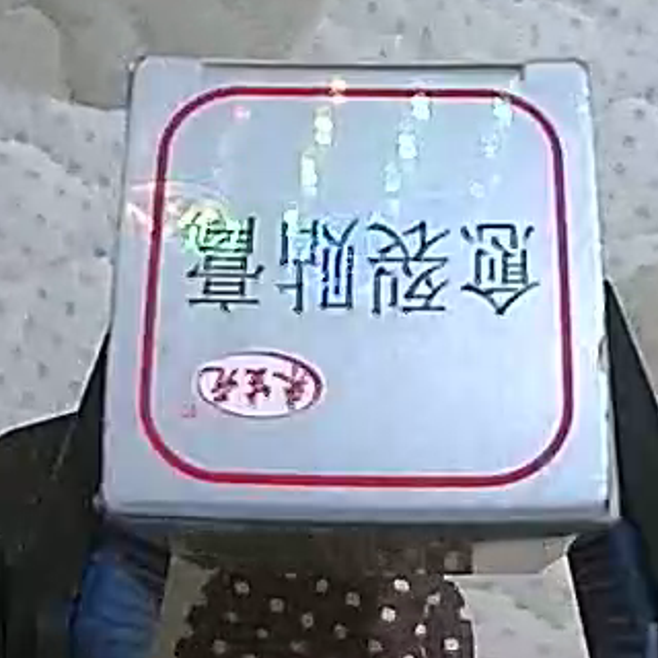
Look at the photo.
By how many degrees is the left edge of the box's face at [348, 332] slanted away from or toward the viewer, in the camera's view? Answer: 3 deg away
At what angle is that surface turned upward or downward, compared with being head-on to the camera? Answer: 11 deg up
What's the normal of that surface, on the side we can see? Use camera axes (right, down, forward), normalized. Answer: x=-0.06, y=-0.19, z=-0.98
